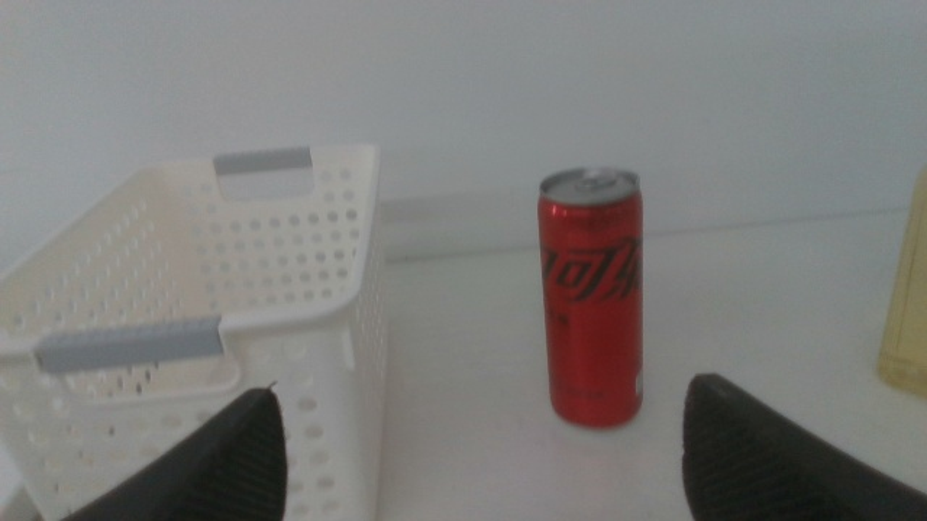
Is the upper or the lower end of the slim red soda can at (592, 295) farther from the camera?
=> lower
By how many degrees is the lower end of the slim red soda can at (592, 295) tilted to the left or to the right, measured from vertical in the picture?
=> 2 degrees right
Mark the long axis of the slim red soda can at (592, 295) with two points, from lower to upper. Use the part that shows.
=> (597, 426) and (588, 167)
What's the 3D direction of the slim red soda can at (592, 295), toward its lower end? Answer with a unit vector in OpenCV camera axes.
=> x=0.13, y=0.85, z=0.51
